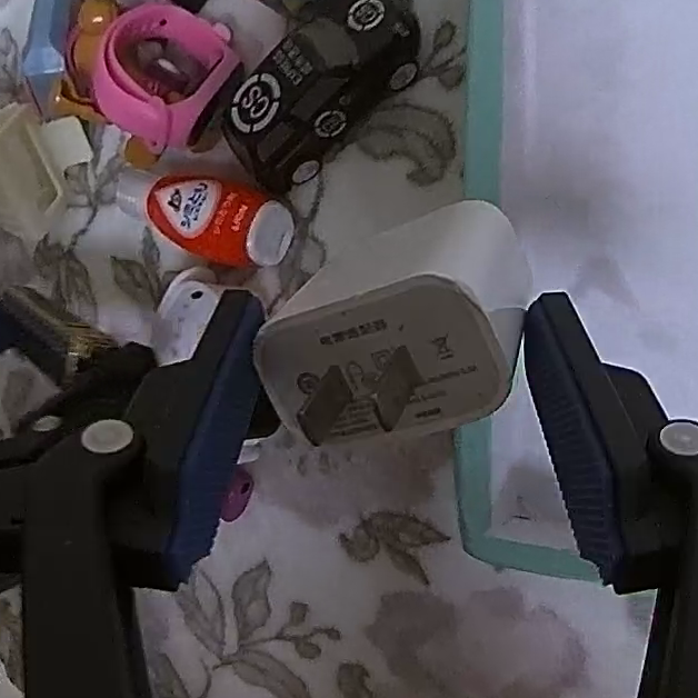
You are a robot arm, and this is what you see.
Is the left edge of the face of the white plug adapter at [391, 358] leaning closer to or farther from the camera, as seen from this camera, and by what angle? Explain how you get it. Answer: Normal (right, down, forward): [-0.22, 0.53, -0.82]
Result: 11° farther
